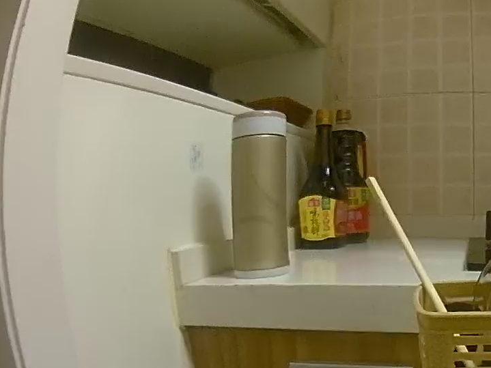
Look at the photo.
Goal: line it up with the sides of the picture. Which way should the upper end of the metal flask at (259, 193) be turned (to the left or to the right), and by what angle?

Turn it 1 degree right.

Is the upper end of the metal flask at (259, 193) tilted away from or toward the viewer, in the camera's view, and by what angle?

3 degrees away.

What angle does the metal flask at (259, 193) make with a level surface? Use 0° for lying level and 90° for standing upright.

87 degrees.

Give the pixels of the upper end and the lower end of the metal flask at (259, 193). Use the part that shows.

(260, 109) and (264, 276)

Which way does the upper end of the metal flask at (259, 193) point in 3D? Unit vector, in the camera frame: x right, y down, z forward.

x=-0.05, y=-1.00, z=0.07

